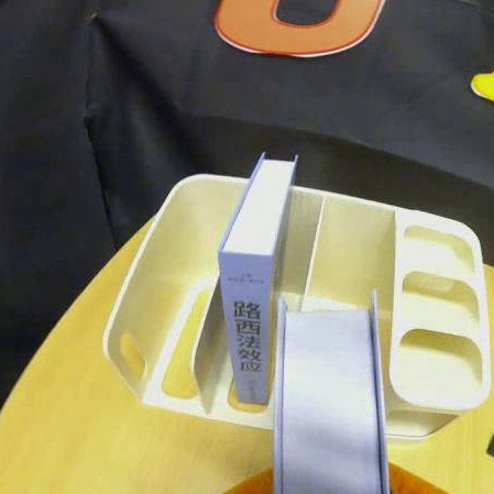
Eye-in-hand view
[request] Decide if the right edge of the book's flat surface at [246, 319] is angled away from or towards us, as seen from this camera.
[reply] Towards us
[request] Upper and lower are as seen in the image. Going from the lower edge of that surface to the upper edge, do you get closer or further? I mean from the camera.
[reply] Closer
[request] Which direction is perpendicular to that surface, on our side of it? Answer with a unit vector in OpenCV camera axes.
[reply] x=-0.18, y=0.56, z=-0.81
